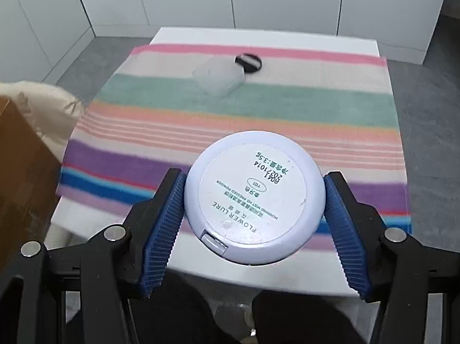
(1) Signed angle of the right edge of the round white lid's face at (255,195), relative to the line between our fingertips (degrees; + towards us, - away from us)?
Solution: 2
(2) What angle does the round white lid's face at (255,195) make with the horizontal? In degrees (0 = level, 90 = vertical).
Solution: 7 degrees.
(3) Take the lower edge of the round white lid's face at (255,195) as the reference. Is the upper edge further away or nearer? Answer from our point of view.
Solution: Further away.
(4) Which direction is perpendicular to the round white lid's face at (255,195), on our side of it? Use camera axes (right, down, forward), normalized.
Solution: (-0.10, -0.38, -0.92)
